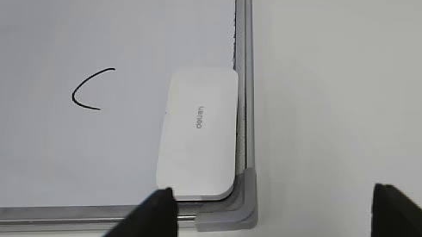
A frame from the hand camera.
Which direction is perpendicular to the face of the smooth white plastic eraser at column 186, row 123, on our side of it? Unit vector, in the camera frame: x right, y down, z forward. (-0.15, -0.64, -0.75)
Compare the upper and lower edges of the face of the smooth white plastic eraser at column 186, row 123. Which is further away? Upper.
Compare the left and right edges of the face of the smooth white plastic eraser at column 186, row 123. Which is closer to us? Right.
